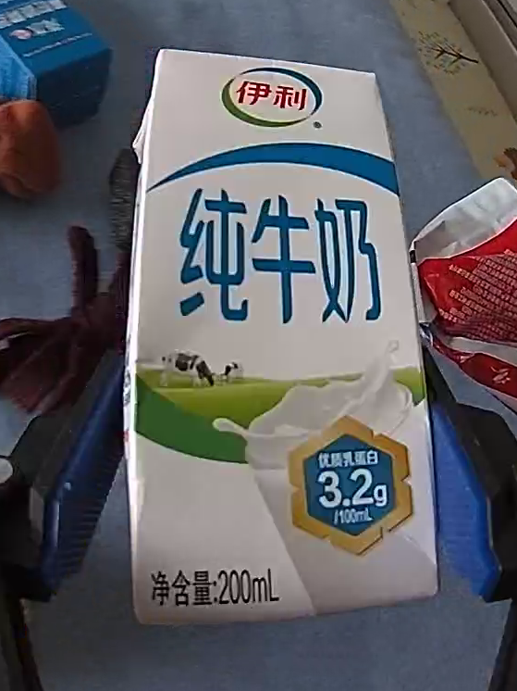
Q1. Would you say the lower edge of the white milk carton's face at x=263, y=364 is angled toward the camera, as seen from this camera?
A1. Yes.

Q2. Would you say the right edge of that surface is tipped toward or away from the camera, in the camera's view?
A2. Away.

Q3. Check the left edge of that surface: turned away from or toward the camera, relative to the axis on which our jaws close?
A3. Toward.

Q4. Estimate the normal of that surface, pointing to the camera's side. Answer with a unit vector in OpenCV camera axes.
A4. [0.18, -0.24, -0.95]

